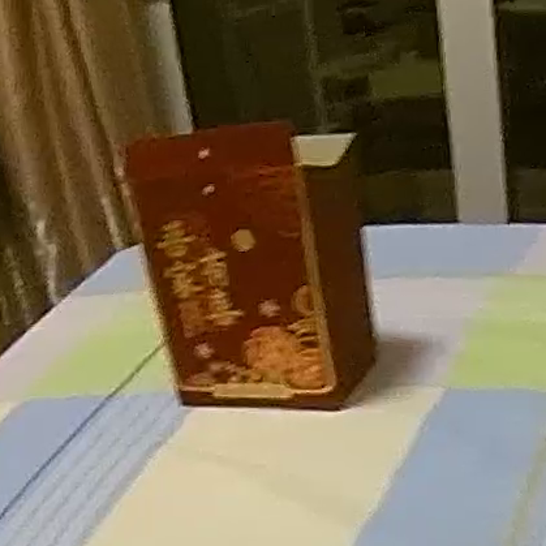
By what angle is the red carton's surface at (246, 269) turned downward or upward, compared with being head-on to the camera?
downward by 24 degrees
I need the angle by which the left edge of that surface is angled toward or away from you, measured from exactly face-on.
away from me by 28 degrees
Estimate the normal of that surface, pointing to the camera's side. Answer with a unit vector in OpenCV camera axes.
x=-0.43, y=0.36, z=-0.83
